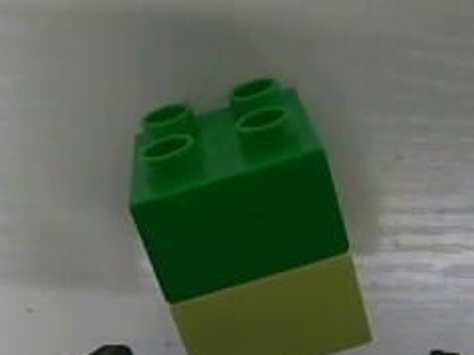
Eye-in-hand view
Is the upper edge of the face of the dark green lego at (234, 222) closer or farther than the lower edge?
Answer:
Closer
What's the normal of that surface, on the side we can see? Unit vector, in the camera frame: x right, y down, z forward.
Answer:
(0.03, 0.40, -0.92)
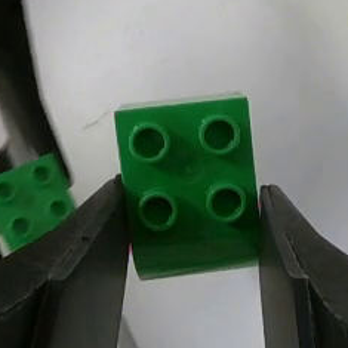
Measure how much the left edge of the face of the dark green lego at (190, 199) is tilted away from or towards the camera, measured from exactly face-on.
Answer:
Away by 1 degree
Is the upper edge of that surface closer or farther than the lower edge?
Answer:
Closer
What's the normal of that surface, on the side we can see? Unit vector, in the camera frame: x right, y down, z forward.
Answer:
(-0.05, 0.25, -0.97)
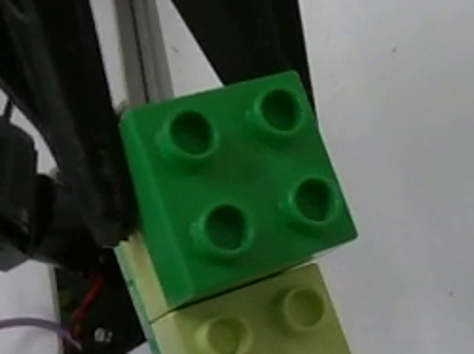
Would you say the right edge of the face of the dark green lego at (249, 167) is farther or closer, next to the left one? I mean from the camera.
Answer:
Farther
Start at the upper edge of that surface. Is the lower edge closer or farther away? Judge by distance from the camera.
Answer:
Closer
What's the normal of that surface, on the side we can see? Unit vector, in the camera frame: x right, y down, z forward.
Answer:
(0.22, -0.30, -0.93)
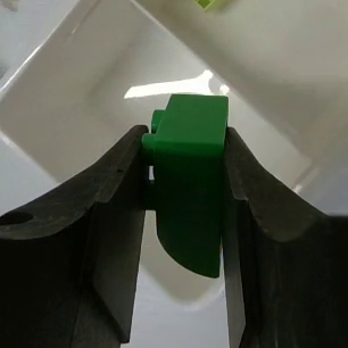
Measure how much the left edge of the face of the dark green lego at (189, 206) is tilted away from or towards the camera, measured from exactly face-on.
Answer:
Away by 7 degrees
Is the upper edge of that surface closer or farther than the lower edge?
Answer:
Closer
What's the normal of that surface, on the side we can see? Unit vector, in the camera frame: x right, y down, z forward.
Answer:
(-0.13, 0.57, -0.82)
